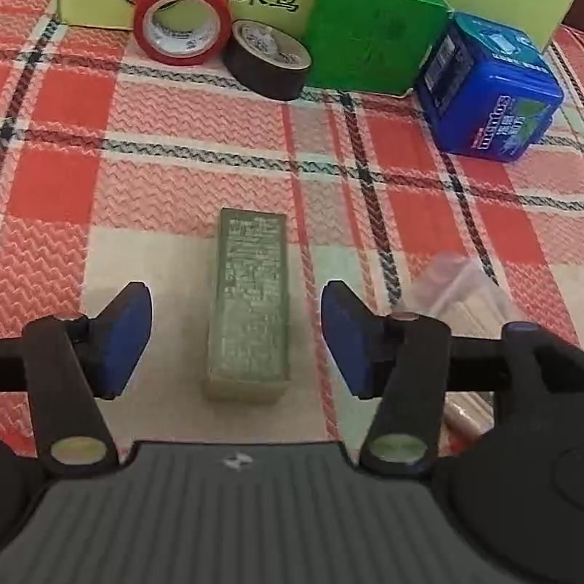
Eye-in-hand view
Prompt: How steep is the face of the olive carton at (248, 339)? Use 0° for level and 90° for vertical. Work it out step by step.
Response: Normal (right, down, forward): (0.17, -0.34, -0.93)
Up: (0.29, -0.48, -0.83)
Result: 12°.

